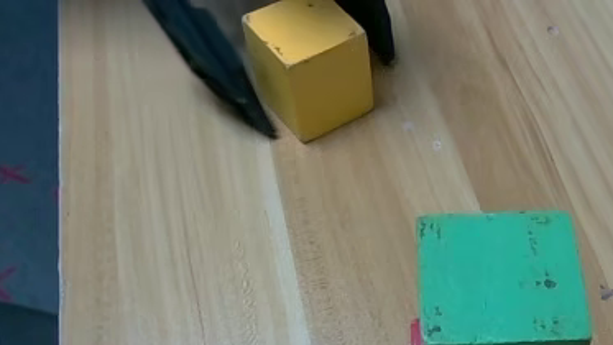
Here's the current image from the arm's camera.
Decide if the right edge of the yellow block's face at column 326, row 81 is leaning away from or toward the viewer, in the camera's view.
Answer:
away from the viewer
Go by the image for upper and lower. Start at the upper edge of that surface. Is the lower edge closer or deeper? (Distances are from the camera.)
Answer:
deeper
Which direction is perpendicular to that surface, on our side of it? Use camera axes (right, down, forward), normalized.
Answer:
x=0.47, y=0.53, z=-0.71
